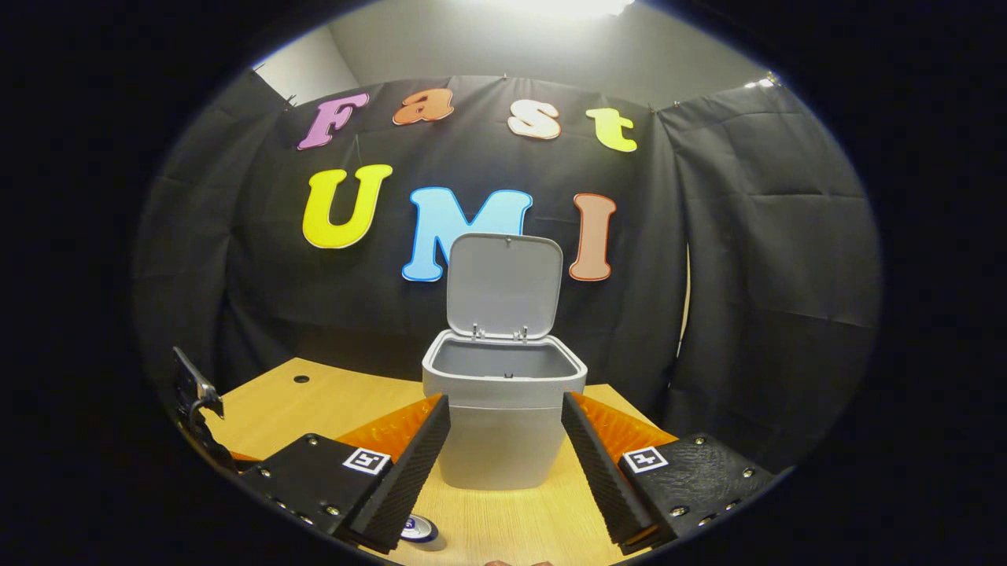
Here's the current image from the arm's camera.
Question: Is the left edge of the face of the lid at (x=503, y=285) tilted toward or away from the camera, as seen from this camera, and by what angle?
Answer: Toward by 4 degrees.

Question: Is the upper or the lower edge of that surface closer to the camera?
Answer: Upper.

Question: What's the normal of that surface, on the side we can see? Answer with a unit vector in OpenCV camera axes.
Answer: x=0.06, y=0.20, z=-0.98

